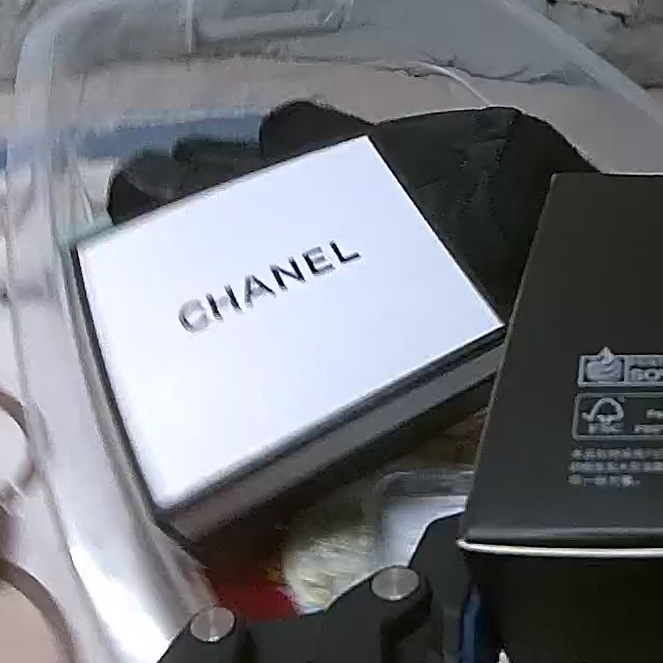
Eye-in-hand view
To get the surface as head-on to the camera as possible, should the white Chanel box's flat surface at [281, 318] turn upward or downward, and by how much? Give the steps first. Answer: Normal (right, down, forward): [-0.05, -0.52, -0.86]
Result: turn it 32° down
